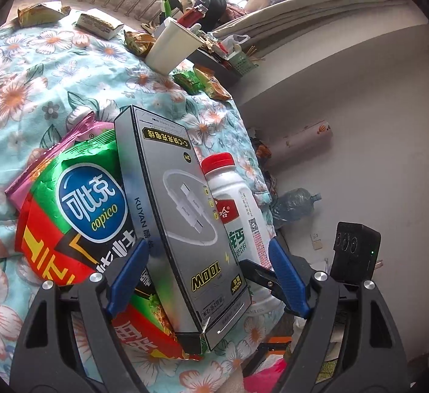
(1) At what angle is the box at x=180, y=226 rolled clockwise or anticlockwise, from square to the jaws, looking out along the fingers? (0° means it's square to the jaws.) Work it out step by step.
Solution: Ends: upper x=143, y=102; lower x=229, y=343
Axis, lower to upper (right, down, forward): x=-0.35, y=-0.93, z=0.11
Fingers: x=-0.03, y=-0.28, z=0.96
Result: anticlockwise by 22°
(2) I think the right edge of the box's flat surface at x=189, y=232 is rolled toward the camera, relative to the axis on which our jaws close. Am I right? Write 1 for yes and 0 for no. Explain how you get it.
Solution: Normal (right, down, forward): x=0.79, y=-0.36, z=-0.50
Line between the fingertips: x=1.00, y=0.01, z=0.04
Result: 0
